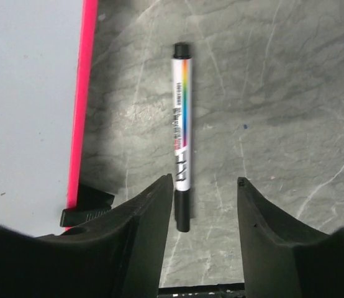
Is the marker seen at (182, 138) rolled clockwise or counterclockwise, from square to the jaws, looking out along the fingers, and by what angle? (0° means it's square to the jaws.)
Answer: 4° clockwise
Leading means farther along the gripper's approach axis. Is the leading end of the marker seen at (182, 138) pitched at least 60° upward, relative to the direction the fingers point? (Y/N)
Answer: Y
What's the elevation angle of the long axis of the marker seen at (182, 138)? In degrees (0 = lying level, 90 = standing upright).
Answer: 2°
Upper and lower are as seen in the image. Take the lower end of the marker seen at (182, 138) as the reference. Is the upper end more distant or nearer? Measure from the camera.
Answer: Nearer
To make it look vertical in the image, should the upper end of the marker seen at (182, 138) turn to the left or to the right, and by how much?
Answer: 0°
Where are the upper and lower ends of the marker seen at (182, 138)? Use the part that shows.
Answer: (182, 42) and (182, 232)
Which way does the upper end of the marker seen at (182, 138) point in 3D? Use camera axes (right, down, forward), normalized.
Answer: (-0.02, -0.88, -0.48)
